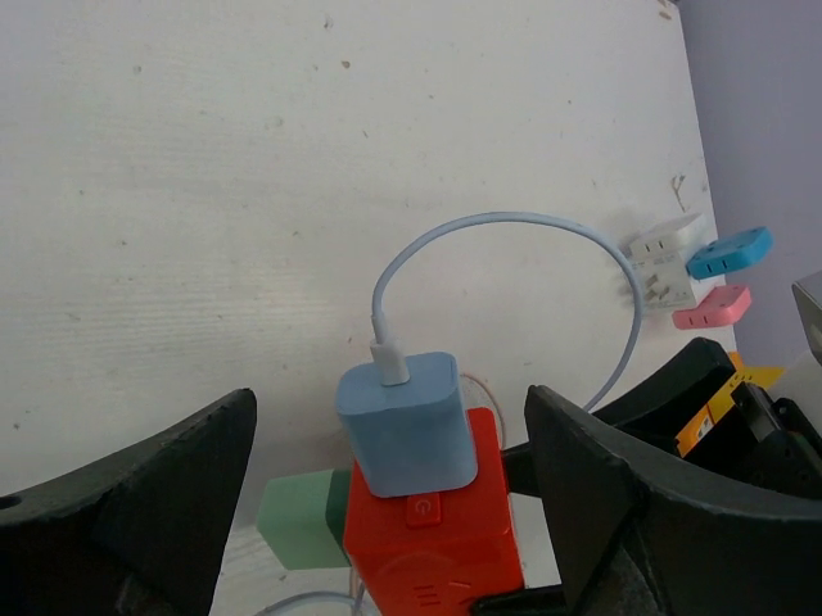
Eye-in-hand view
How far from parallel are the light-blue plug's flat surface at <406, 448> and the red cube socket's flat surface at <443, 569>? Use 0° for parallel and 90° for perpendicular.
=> 2 degrees
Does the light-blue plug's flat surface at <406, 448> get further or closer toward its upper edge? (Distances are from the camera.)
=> closer
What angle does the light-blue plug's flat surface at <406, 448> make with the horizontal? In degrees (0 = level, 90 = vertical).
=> 52 degrees
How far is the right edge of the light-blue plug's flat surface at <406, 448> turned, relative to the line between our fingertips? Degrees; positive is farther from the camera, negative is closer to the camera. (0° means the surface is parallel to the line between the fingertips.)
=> 0
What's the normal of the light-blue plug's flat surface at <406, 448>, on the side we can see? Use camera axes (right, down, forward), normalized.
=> x=0.00, y=0.52, z=-0.86
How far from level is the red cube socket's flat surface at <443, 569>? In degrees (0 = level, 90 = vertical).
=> 54 degrees
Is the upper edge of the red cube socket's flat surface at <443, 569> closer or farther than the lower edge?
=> closer
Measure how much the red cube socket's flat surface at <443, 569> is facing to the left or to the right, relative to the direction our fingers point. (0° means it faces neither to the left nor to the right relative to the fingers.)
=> 1 degree left
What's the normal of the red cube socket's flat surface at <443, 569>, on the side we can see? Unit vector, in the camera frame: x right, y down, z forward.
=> x=-0.02, y=0.54, z=-0.84
